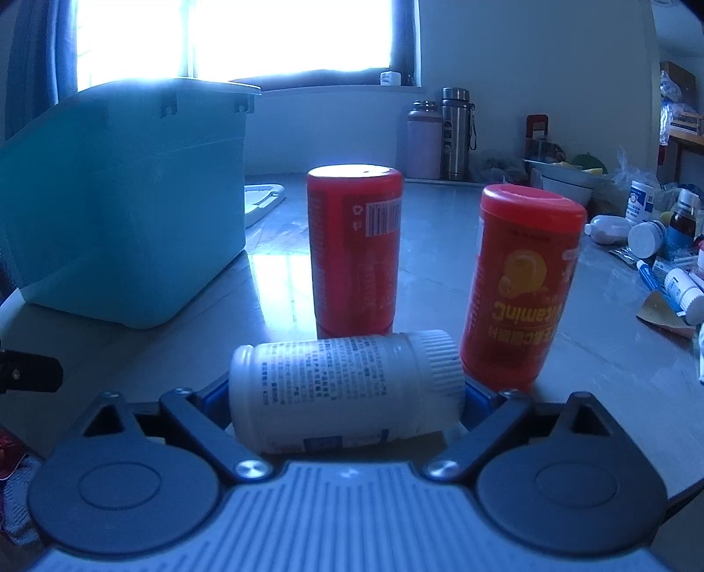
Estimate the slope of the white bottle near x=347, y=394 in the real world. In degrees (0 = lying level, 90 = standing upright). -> 1°.
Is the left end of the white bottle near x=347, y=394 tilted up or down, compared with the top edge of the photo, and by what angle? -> 8° down.
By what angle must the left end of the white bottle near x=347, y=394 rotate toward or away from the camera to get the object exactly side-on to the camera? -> Turn it 6° away from the camera.
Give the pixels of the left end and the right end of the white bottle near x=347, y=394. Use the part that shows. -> x=230, y=405 and x=463, y=374
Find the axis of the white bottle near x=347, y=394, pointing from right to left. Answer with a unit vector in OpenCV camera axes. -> (-0.99, 0.10, -0.14)
